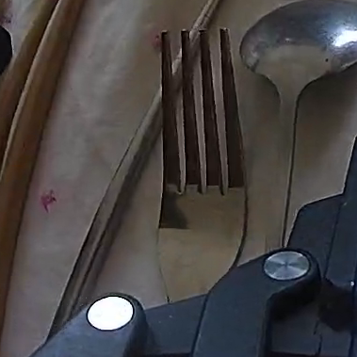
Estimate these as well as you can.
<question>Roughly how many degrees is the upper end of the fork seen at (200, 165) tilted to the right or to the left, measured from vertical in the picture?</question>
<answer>0 deg</answer>
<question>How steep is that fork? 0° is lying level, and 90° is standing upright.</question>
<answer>2 deg</answer>
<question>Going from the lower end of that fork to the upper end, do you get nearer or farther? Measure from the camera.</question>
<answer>farther</answer>
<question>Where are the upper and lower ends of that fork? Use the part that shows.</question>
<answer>(205, 27) and (204, 302)</answer>
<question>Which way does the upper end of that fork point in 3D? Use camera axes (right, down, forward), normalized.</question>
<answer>x=0.04, y=-0.95, z=0.30</answer>
